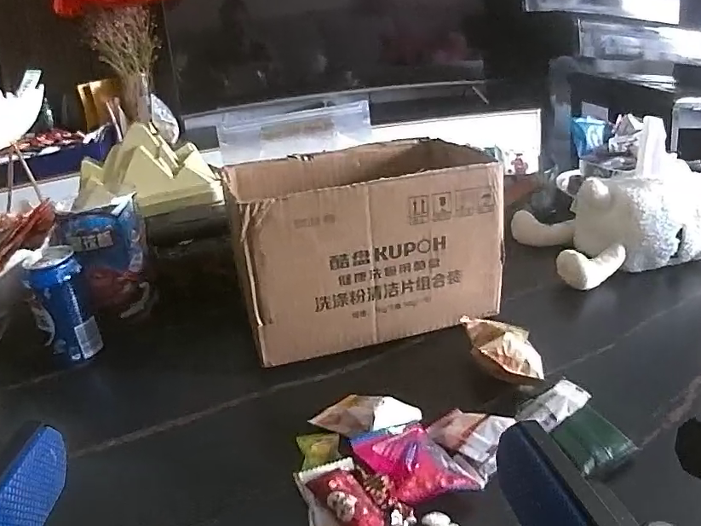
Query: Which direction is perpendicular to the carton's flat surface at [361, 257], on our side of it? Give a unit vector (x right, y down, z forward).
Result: x=0.29, y=0.39, z=-0.87
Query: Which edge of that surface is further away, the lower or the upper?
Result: lower
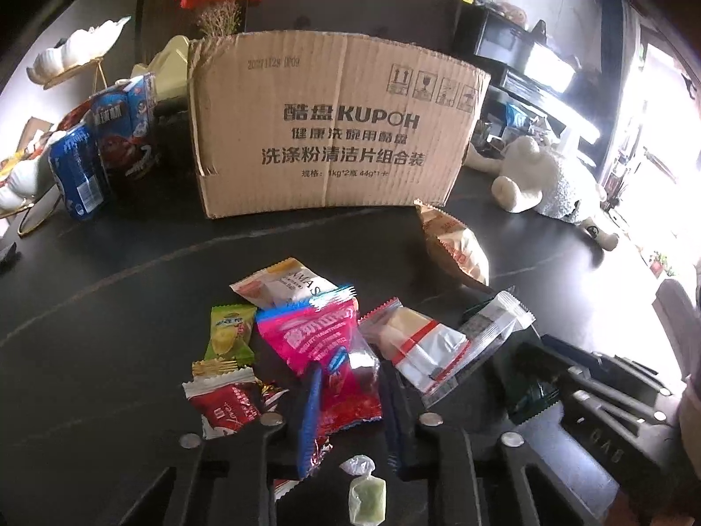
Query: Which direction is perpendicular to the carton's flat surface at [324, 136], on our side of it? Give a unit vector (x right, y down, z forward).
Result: x=0.26, y=0.74, z=-0.62
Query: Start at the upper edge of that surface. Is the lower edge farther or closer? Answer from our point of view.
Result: farther
